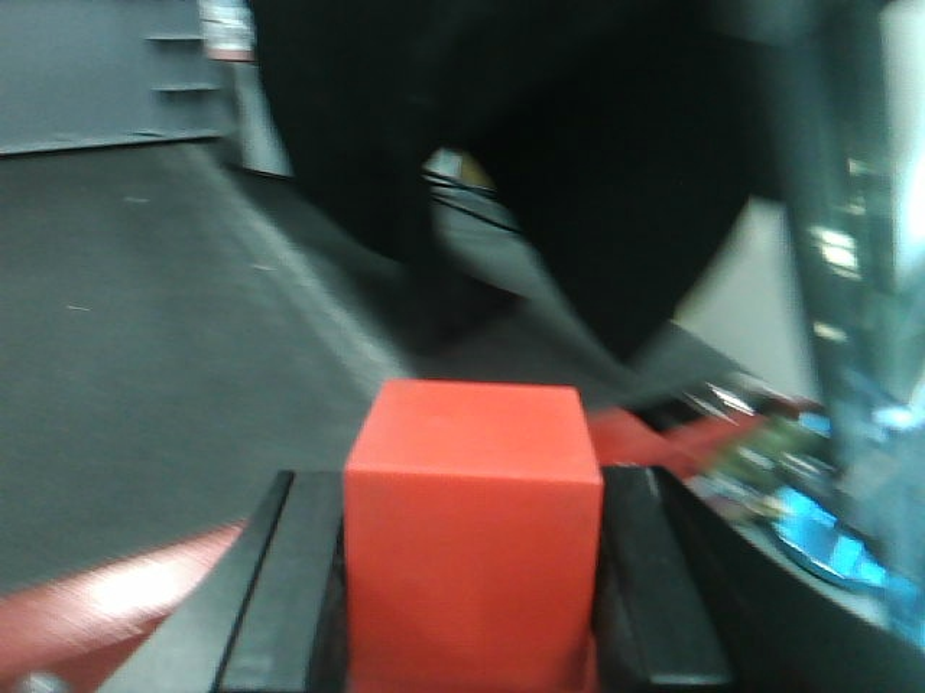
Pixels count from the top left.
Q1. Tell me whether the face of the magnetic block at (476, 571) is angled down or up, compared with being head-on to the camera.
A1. Down

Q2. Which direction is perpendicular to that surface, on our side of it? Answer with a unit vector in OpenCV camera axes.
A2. [-0.02, 0.30, -0.95]

